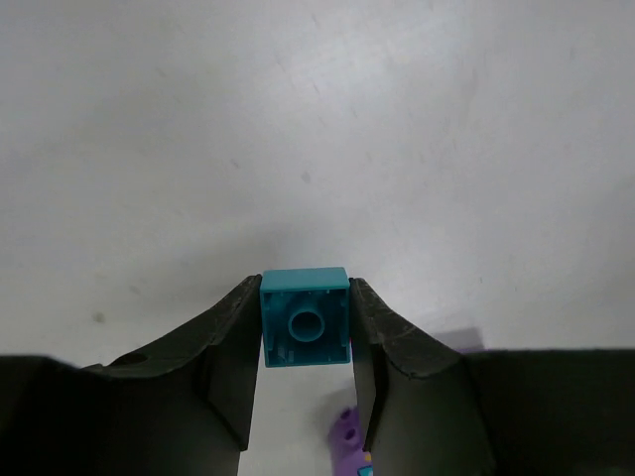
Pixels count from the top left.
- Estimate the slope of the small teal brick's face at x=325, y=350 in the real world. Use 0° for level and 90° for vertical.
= 2 degrees.
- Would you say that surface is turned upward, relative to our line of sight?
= No.
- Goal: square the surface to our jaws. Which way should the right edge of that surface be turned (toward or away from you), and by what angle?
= Turn it toward me by 5 degrees.
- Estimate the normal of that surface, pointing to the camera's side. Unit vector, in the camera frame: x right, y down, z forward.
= (0.07, 0.21, -0.98)
